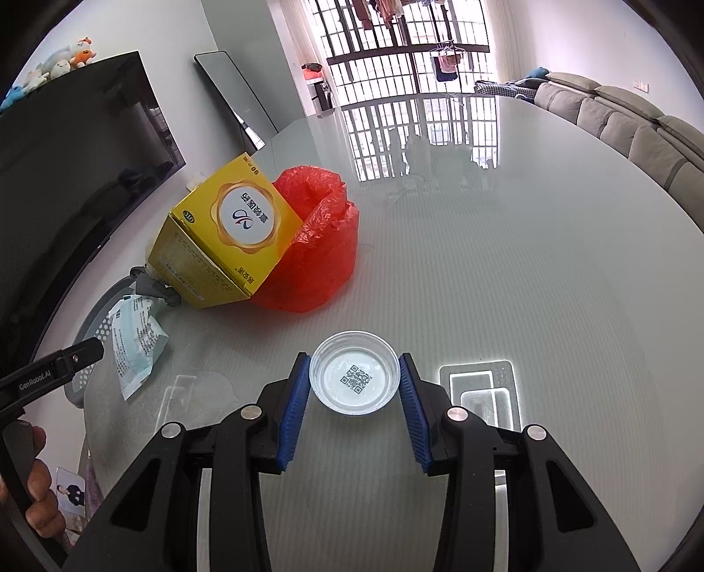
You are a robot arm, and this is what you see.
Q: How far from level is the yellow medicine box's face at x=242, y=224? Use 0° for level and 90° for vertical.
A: 66 degrees.
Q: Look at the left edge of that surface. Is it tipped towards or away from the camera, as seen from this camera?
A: Towards the camera.
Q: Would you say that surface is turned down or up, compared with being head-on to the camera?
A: Up.
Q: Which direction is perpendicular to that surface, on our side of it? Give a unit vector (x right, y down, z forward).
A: (0.69, -0.10, -0.72)
